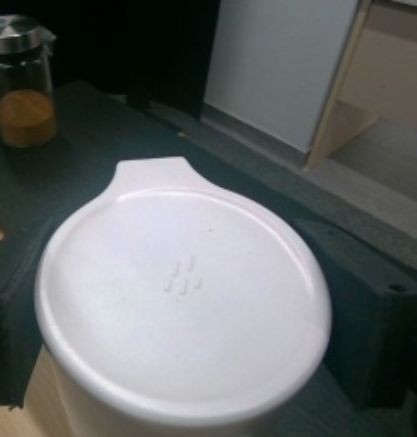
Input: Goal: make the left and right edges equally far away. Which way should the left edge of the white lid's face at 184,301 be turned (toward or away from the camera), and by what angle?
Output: turn it 7° away from the camera
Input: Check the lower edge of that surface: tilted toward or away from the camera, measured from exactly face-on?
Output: toward
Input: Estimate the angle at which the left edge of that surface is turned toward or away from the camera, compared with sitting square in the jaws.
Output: 0°
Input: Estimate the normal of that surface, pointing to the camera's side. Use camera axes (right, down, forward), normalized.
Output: x=0.13, y=-0.70, z=-0.71
